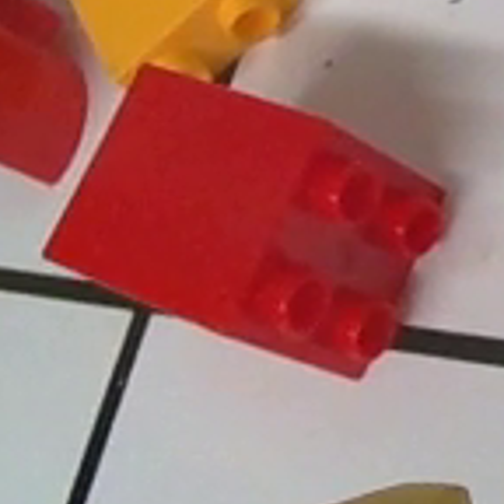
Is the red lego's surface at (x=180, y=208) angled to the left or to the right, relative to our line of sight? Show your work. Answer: Normal (right, down, forward): x=-0.61, y=-0.27, z=-0.75
Result: Left.
